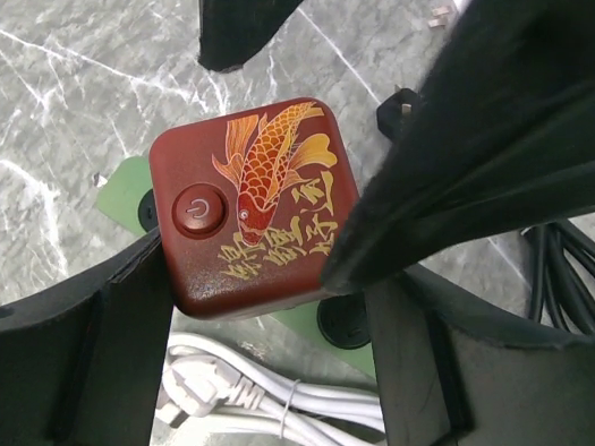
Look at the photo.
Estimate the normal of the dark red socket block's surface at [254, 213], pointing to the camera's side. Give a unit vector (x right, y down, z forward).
x=-0.02, y=-0.19, z=-0.98
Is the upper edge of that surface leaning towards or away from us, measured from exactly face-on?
away from us
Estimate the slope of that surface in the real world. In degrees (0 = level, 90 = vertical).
5°
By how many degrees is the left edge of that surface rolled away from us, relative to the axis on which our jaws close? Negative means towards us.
2
